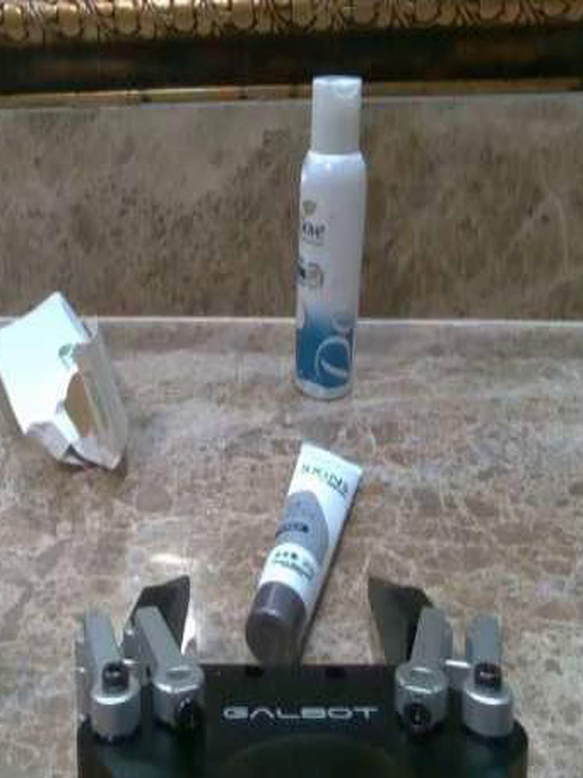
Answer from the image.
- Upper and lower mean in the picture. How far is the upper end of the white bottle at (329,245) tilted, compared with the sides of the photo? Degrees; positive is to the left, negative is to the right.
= -2
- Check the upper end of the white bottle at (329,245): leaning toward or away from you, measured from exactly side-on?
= Toward.
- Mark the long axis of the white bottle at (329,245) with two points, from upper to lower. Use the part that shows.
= (336,77) and (323,397)
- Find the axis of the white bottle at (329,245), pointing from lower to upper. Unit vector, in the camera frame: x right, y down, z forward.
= (0.03, -0.93, -0.36)
